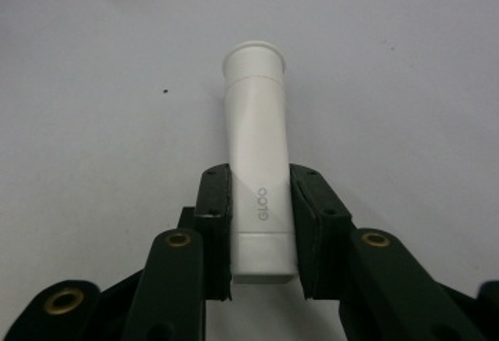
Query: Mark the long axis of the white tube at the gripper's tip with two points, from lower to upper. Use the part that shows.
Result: 267,282 and 250,41
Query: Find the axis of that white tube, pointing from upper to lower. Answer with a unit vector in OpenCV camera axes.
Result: [0.05, 0.93, -0.37]
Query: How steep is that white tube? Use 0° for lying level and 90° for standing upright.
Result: 7 degrees
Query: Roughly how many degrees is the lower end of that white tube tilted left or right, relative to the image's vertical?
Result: 4 degrees right
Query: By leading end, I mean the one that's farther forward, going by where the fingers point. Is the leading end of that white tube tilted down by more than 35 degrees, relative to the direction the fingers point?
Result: no
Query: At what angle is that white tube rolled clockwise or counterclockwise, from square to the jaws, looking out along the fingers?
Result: 3 degrees counterclockwise
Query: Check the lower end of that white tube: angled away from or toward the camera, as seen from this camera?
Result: toward the camera
